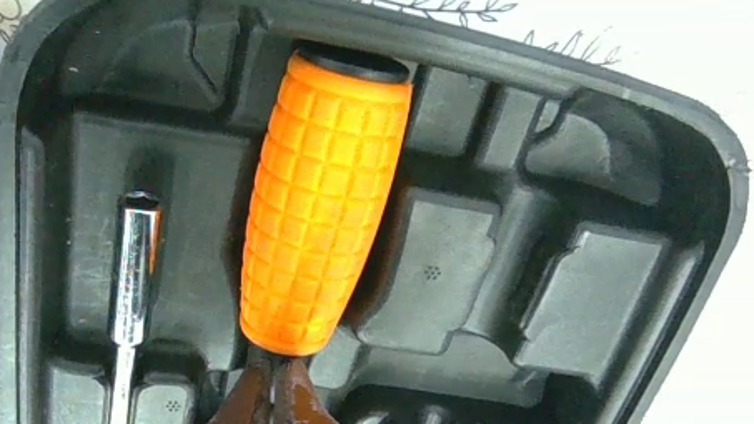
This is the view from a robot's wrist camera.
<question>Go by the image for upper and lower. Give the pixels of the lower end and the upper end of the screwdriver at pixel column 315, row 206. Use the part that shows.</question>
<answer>column 279, row 354 and column 352, row 49</answer>
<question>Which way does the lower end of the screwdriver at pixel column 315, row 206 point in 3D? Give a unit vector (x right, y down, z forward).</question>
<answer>[-0.25, 0.92, 0.31]</answer>
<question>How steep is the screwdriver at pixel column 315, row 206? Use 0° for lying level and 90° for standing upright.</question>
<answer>6°</answer>
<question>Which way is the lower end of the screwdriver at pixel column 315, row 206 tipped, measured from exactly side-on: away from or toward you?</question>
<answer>away</answer>
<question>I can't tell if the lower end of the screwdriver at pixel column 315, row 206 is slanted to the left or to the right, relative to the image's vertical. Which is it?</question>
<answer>left</answer>
